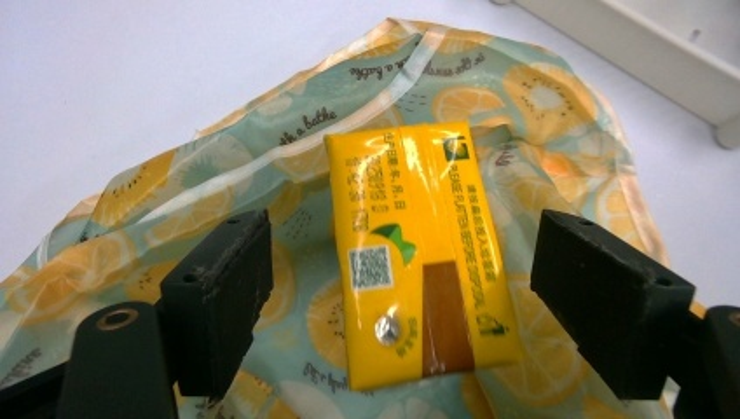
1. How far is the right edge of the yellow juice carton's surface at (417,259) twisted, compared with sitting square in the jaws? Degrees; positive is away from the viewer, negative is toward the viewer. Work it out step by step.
Normal (right, down, forward): [0.02, -0.27, -0.96]
Line between the fingertips: [1.00, 0.00, 0.00]
Result: 1
